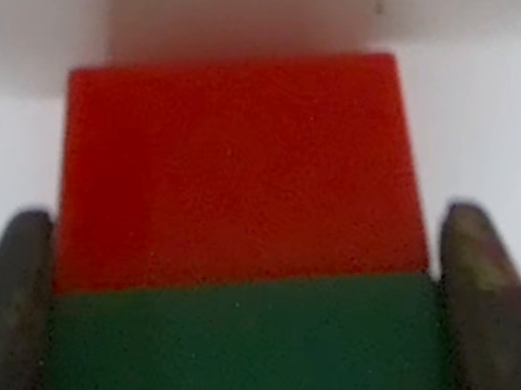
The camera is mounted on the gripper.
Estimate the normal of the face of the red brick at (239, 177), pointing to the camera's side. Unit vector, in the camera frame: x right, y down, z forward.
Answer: (0.05, -0.48, -0.87)
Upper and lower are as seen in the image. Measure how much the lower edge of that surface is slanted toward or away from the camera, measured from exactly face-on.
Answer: 30 degrees toward.
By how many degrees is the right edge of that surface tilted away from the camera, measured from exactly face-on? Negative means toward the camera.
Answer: 2
